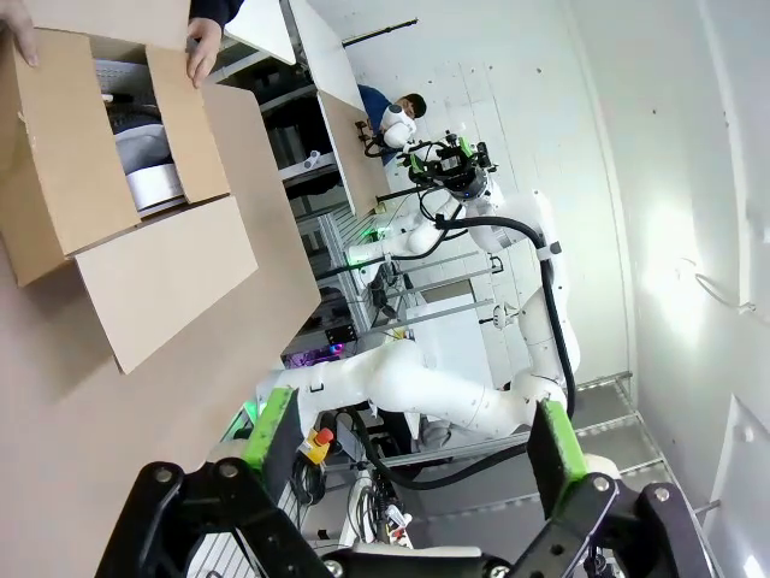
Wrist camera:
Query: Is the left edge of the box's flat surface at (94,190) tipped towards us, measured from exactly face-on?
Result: yes
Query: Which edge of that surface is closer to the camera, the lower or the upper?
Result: lower
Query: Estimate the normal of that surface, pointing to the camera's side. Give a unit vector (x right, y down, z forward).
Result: [0.94, -0.26, -0.23]
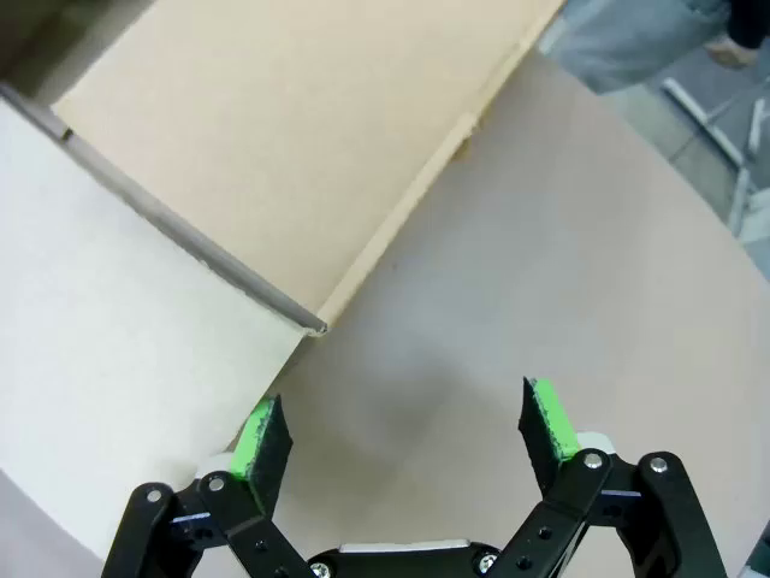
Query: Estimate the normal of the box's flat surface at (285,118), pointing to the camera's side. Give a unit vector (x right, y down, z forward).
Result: [0.34, 0.05, -0.94]
